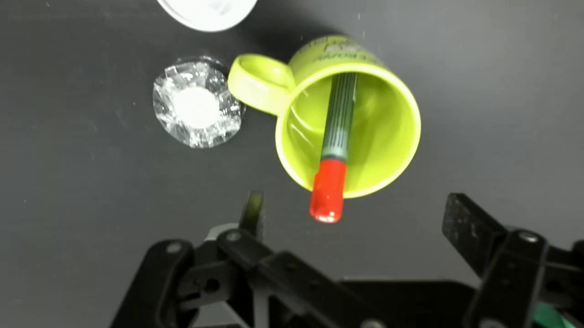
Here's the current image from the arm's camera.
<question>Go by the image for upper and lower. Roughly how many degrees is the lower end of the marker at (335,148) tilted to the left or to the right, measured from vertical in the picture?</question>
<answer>7 deg to the left</answer>
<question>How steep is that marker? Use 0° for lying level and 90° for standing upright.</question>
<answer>58 deg</answer>
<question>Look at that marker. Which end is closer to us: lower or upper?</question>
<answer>the lower end</answer>
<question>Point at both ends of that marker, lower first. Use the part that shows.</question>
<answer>(326,222) and (345,72)</answer>
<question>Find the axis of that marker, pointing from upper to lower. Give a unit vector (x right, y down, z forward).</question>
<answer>(-0.17, 0.86, -0.48)</answer>
